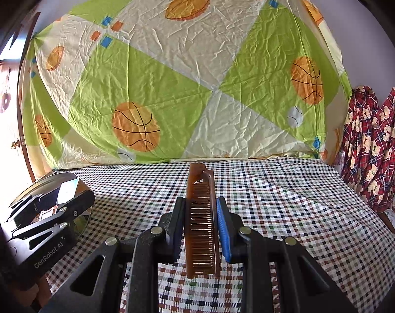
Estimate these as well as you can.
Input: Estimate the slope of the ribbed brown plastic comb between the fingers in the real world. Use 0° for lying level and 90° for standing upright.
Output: 28°
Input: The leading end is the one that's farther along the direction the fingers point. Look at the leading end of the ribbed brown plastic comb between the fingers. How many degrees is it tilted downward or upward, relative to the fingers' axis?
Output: upward by 36°
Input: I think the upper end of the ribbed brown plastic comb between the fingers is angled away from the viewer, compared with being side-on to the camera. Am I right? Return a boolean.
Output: true
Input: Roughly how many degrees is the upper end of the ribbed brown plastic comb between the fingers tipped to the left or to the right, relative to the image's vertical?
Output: to the left by 1°
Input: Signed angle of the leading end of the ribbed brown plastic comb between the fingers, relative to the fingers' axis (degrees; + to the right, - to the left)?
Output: -1
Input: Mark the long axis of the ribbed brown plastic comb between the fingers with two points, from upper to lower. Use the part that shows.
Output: (199, 162) and (202, 278)
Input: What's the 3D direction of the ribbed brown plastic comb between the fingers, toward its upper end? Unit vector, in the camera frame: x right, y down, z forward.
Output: [-0.01, -0.75, 0.66]
